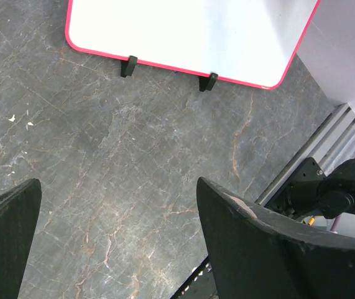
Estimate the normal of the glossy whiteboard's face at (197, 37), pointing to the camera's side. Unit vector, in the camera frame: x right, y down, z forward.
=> [0.42, 0.48, -0.77]
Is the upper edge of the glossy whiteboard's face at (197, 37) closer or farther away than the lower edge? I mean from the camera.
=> closer
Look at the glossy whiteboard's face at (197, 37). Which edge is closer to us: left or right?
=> left
